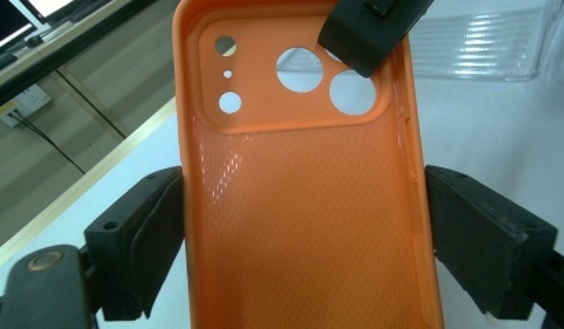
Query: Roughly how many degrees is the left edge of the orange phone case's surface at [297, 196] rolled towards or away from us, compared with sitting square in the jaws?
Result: 2° towards us
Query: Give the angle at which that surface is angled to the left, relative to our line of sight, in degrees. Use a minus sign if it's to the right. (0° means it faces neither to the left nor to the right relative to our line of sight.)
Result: -7
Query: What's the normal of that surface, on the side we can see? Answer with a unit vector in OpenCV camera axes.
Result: [0.06, -0.12, -0.99]
